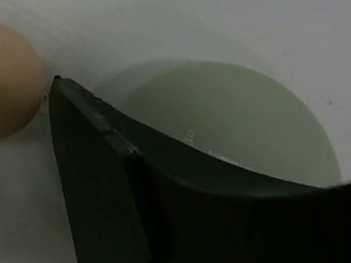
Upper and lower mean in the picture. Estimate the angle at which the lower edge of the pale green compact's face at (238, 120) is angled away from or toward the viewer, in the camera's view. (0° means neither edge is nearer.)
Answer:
away by 7 deg
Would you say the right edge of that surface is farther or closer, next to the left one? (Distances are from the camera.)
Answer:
farther
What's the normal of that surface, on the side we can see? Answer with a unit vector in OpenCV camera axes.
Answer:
x=0.40, y=0.14, z=-0.90
